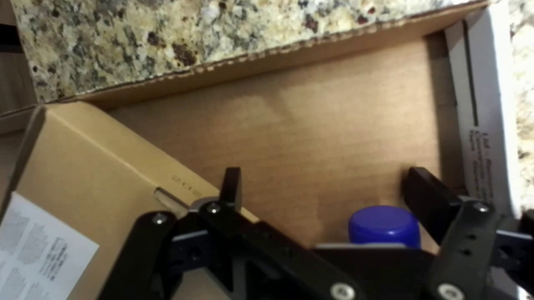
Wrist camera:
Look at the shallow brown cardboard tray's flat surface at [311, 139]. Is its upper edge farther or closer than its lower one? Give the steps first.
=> Normal (right, down, forward): x=-0.22, y=0.22, z=-0.95
Result: Closer
